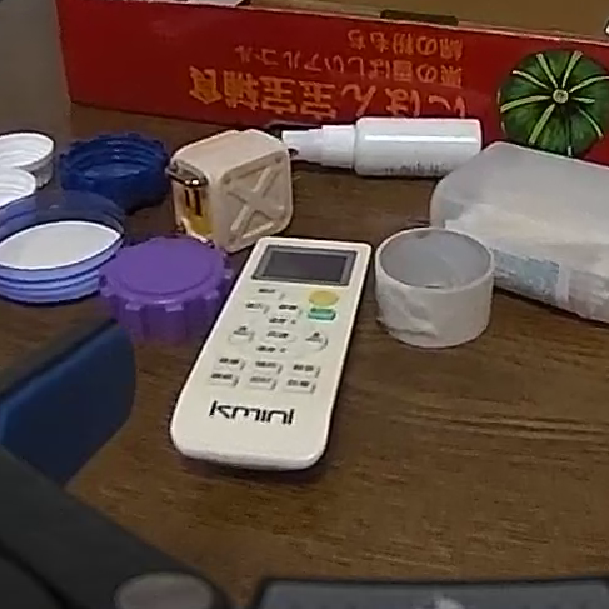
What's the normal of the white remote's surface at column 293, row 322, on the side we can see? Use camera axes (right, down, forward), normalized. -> x=-0.02, y=-0.87, z=-0.49
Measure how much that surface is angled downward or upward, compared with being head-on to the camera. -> 60 deg up
